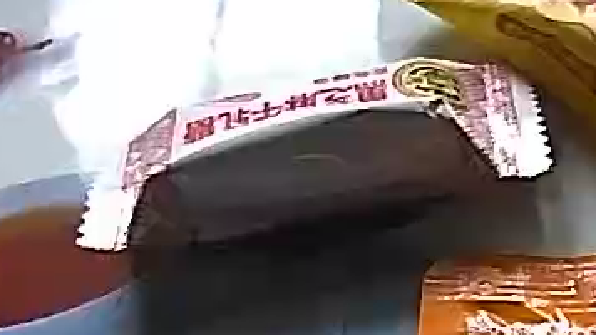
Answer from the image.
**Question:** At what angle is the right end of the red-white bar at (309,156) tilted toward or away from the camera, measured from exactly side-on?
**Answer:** 2 degrees toward

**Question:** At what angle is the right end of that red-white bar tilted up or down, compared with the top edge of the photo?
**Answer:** 13 degrees up

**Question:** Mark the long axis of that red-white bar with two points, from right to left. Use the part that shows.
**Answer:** (545,108) and (76,213)

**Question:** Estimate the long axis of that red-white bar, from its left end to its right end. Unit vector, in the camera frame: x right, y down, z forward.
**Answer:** x=0.98, y=-0.21, z=-0.05

